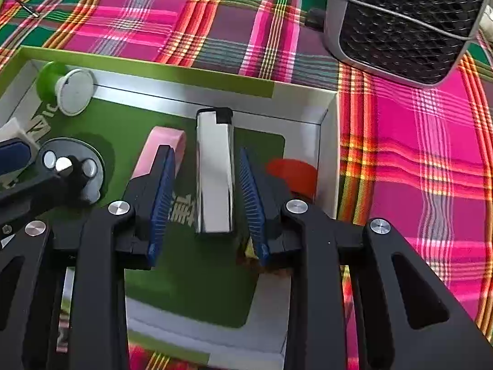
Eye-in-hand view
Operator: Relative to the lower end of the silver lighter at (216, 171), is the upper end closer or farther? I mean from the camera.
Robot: Farther.
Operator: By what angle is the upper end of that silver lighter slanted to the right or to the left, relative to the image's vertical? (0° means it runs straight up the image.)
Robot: Right by 1°.
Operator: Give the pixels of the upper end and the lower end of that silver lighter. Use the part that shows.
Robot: (217, 107) and (214, 234)
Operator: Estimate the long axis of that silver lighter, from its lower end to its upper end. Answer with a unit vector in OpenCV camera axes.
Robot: (-0.03, -0.96, 0.29)
